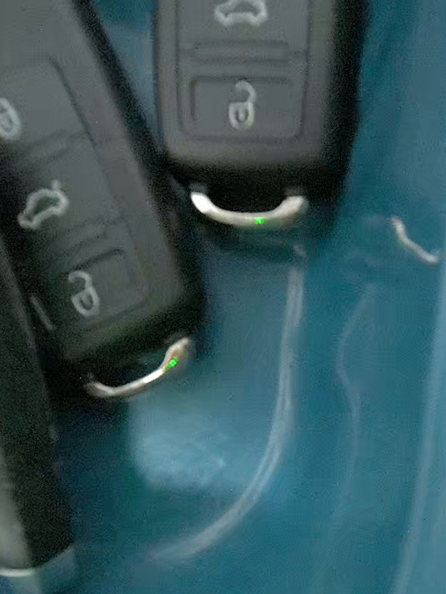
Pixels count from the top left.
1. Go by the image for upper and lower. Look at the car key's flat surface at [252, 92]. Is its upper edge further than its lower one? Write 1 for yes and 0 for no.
1
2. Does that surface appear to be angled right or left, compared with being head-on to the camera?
Left.
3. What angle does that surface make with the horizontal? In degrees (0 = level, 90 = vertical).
3°.
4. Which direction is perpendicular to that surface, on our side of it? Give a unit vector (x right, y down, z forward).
(-0.24, -0.18, -0.95)
